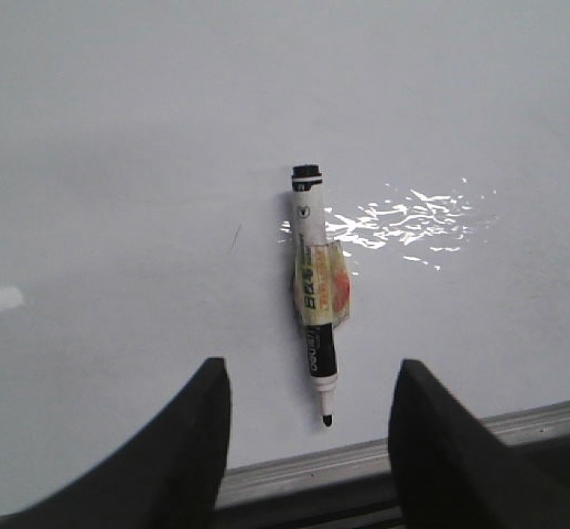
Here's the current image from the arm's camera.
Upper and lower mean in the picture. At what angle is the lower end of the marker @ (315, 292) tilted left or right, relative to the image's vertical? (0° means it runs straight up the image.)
5° right
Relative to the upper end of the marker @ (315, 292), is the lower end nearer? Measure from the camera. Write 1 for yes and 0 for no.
0
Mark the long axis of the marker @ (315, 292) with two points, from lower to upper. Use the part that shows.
(327, 426) and (304, 165)
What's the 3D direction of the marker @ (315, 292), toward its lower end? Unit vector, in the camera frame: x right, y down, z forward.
x=0.10, y=0.97, z=0.23
